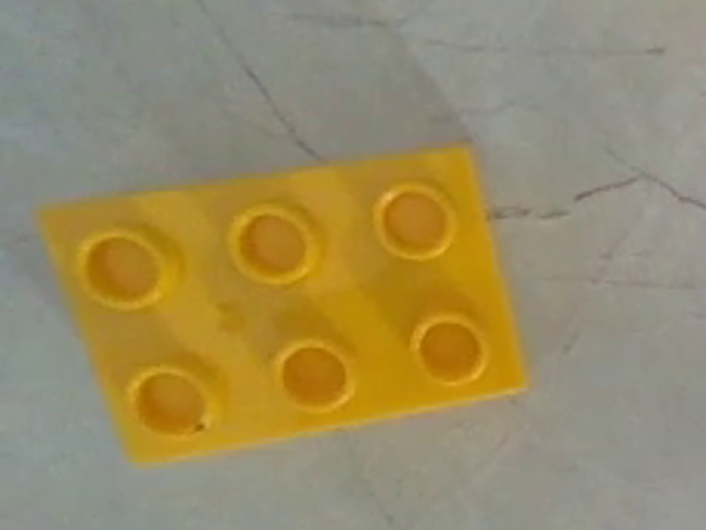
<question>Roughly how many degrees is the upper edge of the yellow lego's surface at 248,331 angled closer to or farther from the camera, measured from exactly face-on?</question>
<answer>Closer to the camera by 7°.</answer>
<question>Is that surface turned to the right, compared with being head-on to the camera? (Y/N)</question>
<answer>N</answer>
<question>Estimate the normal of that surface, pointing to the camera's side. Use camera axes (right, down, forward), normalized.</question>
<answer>[-0.12, 0.07, -0.99]</answer>
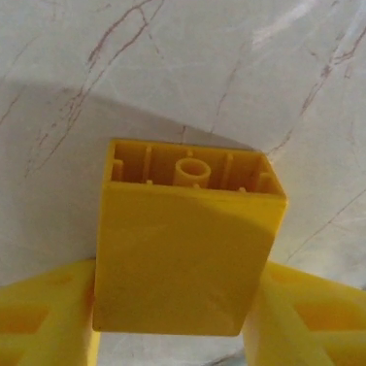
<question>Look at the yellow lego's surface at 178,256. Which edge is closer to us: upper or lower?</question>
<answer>The upper edge.</answer>
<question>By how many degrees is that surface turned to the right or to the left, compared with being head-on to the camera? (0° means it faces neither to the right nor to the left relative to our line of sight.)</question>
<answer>To the right by 3°.</answer>
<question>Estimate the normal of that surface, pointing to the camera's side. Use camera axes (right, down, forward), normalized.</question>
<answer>[0.05, 0.58, -0.81]</answer>
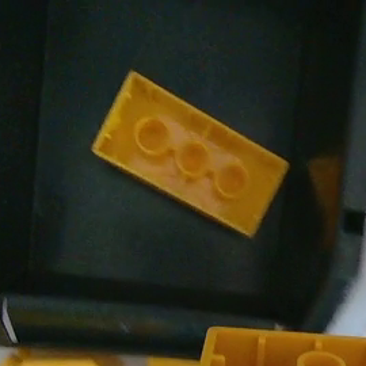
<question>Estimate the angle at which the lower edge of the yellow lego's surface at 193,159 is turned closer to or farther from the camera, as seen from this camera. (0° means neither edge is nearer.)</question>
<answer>Closer to the camera by 5°.</answer>
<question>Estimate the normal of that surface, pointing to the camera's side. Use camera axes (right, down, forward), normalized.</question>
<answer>[-0.01, -0.05, -1.00]</answer>
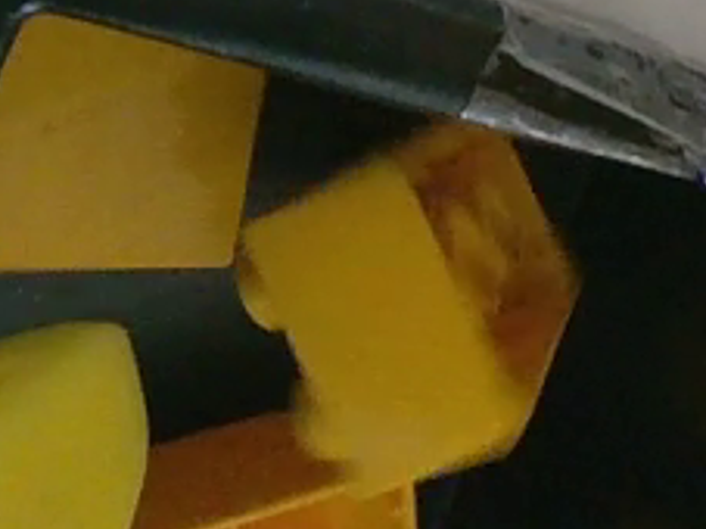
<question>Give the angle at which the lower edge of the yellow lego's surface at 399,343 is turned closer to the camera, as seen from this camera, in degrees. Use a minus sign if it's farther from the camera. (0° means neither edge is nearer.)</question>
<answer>-25</answer>
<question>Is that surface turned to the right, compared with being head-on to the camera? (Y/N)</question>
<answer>Y</answer>
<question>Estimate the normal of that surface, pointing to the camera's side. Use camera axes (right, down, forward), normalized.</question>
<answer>[0.12, 0.36, -0.93]</answer>
